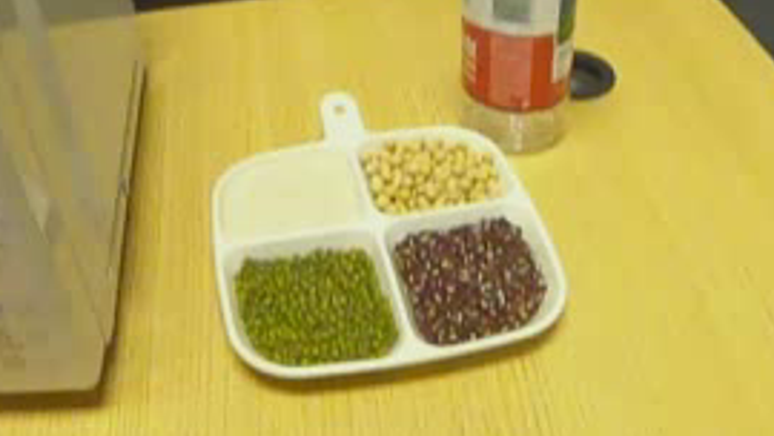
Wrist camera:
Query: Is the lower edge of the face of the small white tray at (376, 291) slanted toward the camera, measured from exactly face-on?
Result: yes
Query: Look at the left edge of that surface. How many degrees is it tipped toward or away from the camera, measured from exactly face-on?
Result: 2 degrees away from the camera
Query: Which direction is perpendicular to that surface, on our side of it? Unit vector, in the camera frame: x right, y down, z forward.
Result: x=-0.03, y=-0.70, z=-0.71
